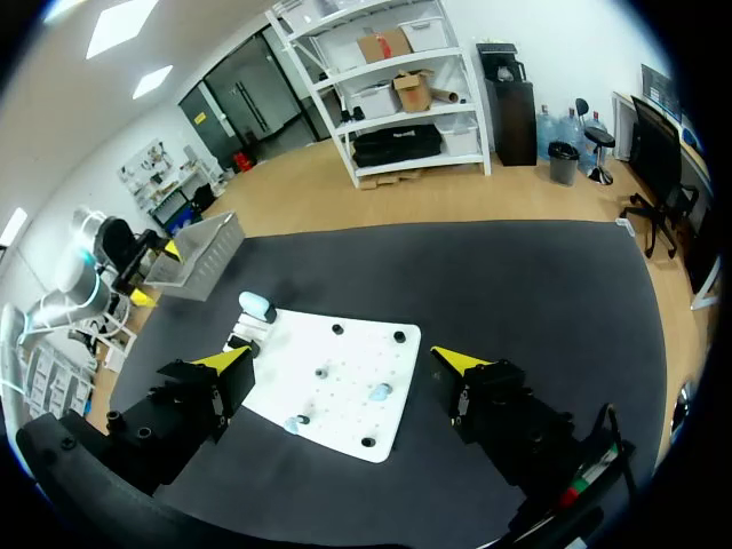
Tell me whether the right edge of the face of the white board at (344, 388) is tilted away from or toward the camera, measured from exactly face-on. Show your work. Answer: Normal (right, down, forward): x=-0.31, y=-0.61, z=-0.73
Result: Toward
